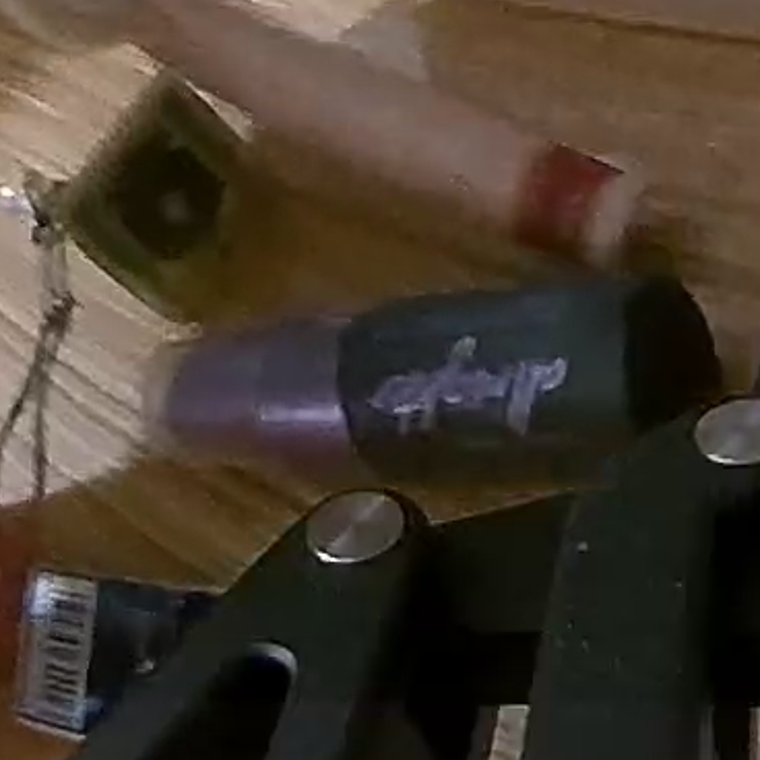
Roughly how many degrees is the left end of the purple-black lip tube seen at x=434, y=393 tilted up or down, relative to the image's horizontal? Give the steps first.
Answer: Ends: left x=153, y=416; right x=717, y=353
Result: 6 degrees down
